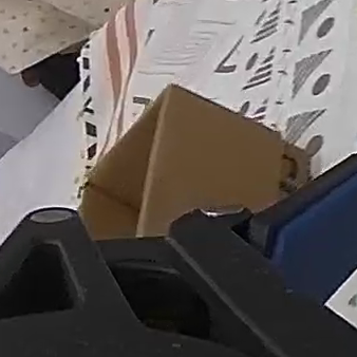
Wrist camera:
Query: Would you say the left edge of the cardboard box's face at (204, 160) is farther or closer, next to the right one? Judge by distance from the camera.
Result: closer
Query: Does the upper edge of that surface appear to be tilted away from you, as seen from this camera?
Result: yes
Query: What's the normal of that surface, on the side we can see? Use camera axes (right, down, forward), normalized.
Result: [0.36, -0.41, -0.84]
